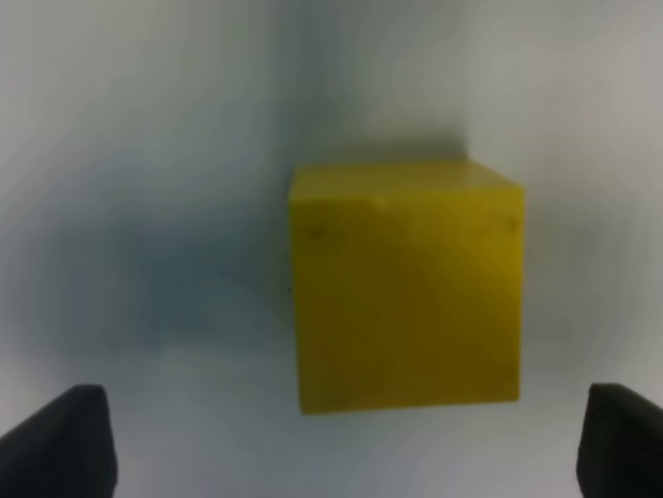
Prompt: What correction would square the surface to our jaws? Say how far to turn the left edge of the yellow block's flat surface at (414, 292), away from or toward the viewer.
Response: 0°

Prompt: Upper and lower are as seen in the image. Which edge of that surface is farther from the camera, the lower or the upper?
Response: the lower edge

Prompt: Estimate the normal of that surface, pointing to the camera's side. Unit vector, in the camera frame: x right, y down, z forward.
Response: (0.00, 0.21, -0.98)

